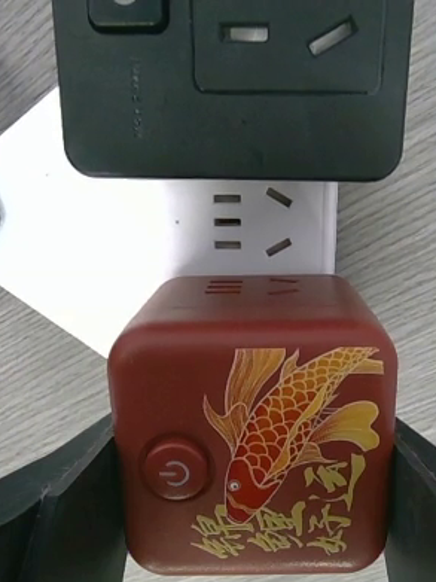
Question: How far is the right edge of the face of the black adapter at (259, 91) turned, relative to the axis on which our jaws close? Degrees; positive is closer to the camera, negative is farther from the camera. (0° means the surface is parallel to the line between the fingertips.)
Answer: 6

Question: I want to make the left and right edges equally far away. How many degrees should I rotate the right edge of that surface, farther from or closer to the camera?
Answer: turn it farther from the camera by 7 deg

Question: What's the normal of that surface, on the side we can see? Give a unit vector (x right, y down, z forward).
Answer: (-0.19, 0.31, -0.93)

